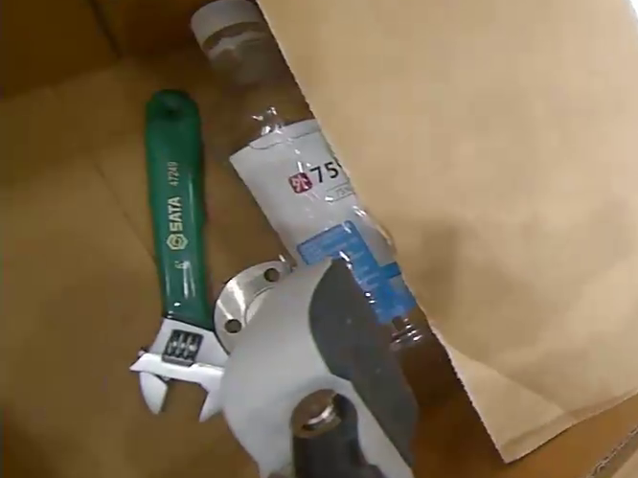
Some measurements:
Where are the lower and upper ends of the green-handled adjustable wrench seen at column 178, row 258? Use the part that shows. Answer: column 190, row 422 and column 174, row 90
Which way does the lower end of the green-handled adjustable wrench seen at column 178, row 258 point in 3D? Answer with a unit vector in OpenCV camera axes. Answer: x=0.03, y=1.00, z=-0.07
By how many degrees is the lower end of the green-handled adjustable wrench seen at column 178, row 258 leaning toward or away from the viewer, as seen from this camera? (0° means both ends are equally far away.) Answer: 3 degrees toward the viewer
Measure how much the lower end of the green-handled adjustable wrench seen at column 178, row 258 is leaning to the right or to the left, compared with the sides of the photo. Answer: 3 degrees to the right
